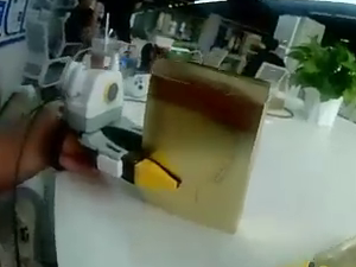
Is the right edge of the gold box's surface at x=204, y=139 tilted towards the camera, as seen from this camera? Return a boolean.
true
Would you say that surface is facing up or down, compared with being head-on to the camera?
down
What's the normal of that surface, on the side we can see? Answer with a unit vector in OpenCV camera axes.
(-0.45, 0.29, -0.85)
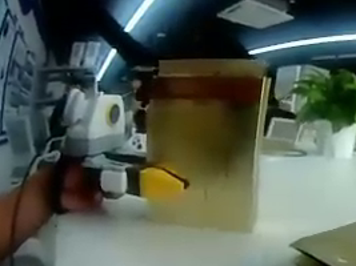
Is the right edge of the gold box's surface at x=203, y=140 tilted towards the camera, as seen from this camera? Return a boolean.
true
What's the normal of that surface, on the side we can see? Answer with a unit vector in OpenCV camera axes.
(-0.45, 0.06, -0.89)
